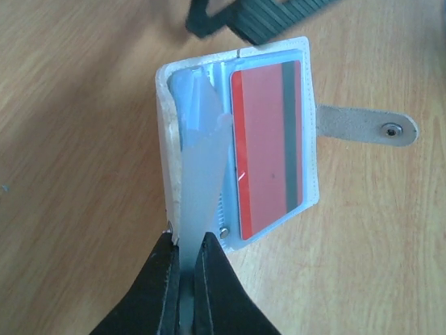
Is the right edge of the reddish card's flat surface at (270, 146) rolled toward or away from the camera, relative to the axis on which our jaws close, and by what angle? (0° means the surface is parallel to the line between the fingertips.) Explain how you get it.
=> Normal (right, down, forward): [0.67, 0.15, -0.72]
Line between the fingertips: [0.99, 0.00, 0.10]
Result: 36 degrees away from the camera
